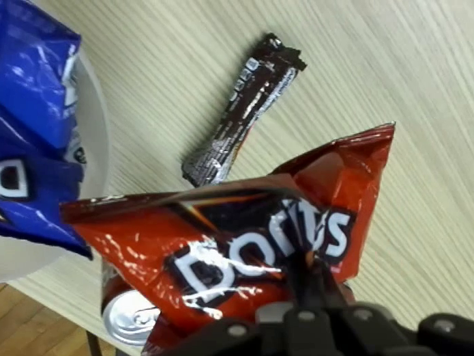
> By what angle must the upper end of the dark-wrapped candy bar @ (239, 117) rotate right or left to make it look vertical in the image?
turn it left by 32 deg
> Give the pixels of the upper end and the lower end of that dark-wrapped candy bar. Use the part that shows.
(286, 41) and (195, 187)
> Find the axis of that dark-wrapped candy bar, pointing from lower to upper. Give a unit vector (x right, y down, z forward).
(0.53, -0.81, -0.23)
